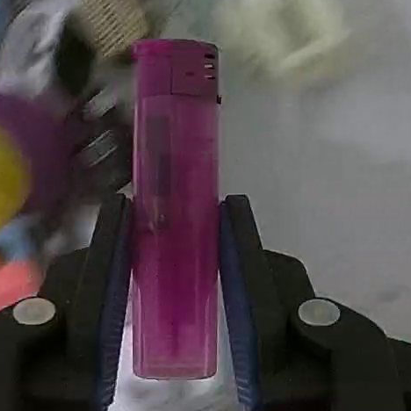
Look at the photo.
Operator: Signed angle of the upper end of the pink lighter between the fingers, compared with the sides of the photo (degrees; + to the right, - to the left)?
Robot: 2
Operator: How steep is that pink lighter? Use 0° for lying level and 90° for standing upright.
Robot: 14°.
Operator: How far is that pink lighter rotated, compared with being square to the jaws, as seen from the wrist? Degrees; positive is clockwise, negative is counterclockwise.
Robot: 3
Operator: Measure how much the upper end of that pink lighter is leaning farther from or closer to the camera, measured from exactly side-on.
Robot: Closer by 1°.
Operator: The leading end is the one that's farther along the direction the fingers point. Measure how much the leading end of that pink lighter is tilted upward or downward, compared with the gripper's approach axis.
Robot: Up by 61°.
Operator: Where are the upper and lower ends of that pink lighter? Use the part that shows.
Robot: [183, 40] and [169, 378]
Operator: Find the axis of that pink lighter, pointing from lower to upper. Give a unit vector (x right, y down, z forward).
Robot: (0.03, -1.00, 0.00)
